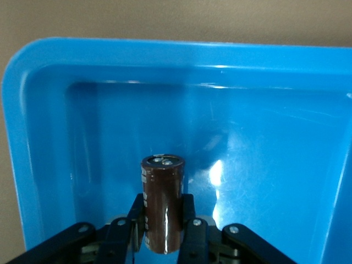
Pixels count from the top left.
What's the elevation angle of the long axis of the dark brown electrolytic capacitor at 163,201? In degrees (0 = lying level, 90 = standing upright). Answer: 6 deg
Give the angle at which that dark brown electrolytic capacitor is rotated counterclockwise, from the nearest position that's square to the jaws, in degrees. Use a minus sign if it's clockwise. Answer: 0
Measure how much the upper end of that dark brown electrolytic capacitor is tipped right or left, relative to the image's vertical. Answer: left by 2 deg
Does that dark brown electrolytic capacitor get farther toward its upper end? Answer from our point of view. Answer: no
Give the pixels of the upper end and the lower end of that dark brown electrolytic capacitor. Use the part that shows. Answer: 161,154 and 165,253
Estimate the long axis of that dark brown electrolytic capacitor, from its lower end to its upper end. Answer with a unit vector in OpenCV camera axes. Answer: (-0.03, -0.99, -0.12)
